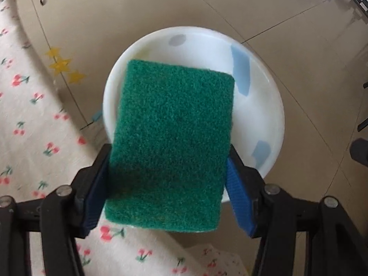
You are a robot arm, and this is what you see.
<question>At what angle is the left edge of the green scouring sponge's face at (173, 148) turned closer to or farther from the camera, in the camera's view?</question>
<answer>7° closer</answer>
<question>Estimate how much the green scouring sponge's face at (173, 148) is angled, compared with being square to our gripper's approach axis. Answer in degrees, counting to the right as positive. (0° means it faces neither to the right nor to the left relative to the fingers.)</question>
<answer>5</answer>
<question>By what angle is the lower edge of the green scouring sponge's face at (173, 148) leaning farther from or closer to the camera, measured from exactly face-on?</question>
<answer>0°</answer>
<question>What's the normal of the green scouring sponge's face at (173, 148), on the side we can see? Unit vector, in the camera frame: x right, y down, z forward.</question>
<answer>x=0.16, y=-0.04, z=-0.99</answer>
